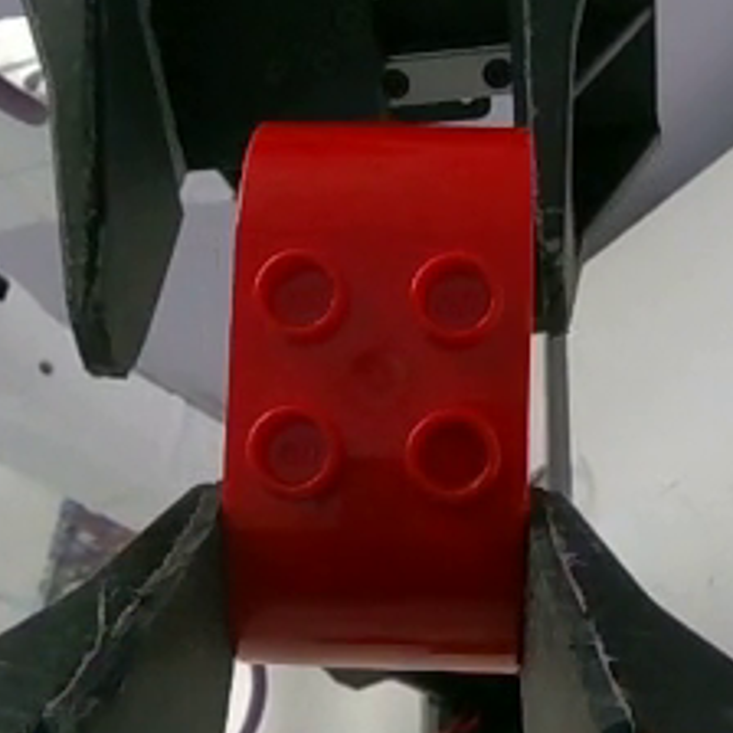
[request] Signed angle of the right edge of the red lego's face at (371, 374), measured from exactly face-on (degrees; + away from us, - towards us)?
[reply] -4
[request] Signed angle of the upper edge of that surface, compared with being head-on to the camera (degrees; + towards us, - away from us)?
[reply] -8
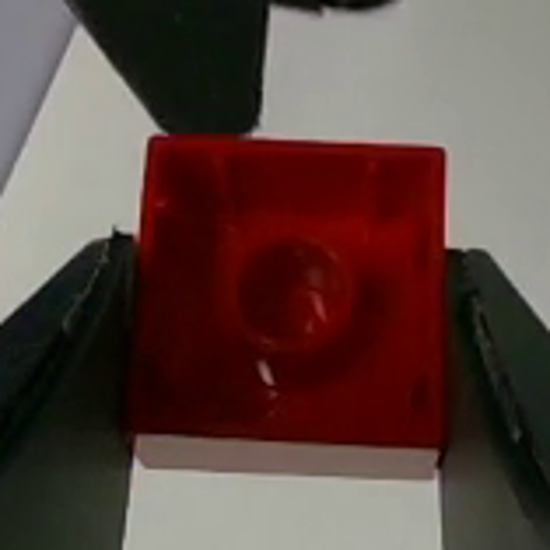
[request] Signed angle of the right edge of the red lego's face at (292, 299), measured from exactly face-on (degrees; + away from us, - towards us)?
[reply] -5
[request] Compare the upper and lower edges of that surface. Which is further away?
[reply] Upper
